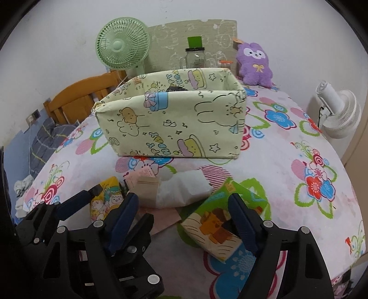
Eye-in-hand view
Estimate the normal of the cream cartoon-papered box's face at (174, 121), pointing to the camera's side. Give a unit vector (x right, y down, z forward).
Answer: x=-0.12, y=0.68, z=-0.72
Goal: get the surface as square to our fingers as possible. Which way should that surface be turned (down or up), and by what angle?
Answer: turn it up by 32°
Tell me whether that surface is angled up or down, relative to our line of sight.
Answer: down
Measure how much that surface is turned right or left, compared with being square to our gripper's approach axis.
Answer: left by 9°
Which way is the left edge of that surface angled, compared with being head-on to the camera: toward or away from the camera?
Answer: away
